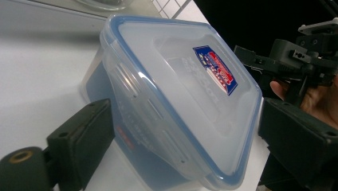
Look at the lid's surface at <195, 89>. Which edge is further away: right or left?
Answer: Right
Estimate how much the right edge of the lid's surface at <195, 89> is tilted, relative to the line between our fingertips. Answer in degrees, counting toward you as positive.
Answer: -38
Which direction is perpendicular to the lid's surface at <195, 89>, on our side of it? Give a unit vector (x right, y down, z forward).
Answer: [0.62, -0.50, -0.60]
